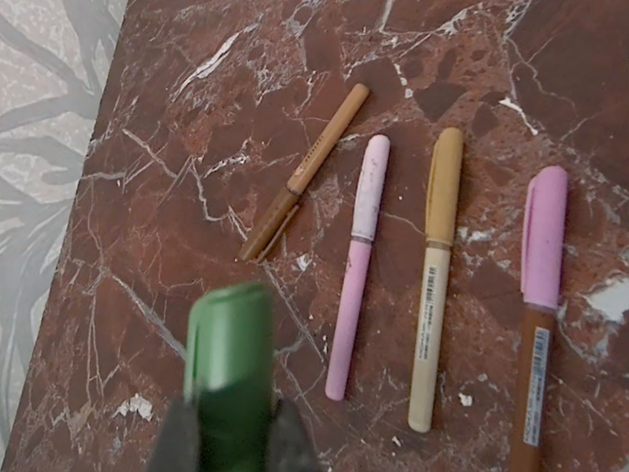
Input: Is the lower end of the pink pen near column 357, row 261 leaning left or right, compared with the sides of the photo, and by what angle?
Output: left by 10 degrees
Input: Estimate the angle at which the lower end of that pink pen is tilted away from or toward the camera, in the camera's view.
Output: toward the camera by 2 degrees
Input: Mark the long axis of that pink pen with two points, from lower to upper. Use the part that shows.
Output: column 334, row 400 and column 378, row 134
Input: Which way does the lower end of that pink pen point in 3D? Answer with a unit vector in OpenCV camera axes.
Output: [-0.21, 0.98, -0.06]
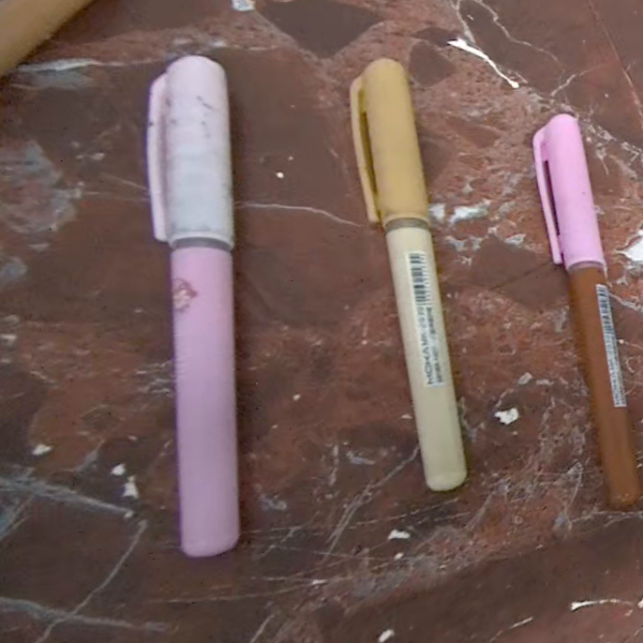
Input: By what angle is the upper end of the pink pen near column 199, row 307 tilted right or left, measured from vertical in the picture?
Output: left by 4 degrees
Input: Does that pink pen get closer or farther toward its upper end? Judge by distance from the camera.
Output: farther
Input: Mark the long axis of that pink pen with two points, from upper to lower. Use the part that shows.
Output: column 183, row 53 and column 215, row 554
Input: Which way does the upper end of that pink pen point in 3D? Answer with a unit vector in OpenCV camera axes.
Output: [-0.08, -0.94, 0.33]
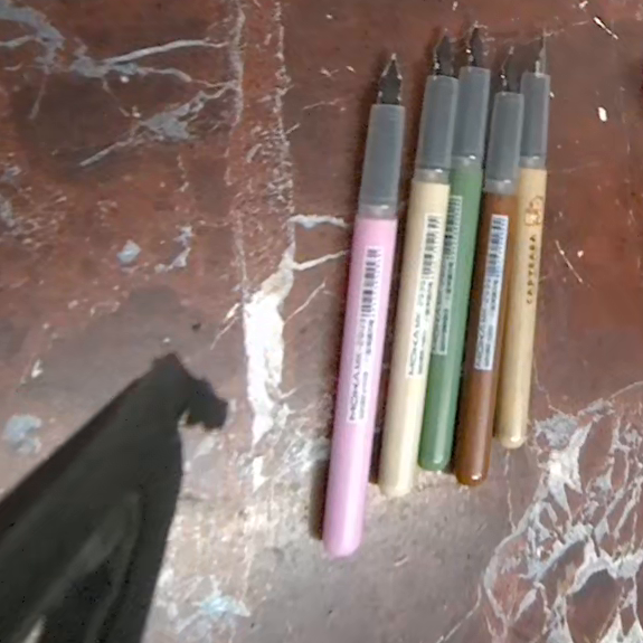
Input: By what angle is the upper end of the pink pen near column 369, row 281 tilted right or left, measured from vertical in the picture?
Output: right by 6 degrees
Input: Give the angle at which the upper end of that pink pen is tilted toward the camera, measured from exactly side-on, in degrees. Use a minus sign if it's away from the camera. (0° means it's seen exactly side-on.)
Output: 6
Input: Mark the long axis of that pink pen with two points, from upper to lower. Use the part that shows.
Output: column 392, row 56 and column 341, row 556
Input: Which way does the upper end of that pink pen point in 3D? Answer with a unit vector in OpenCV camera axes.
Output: [0.08, -0.99, -0.14]
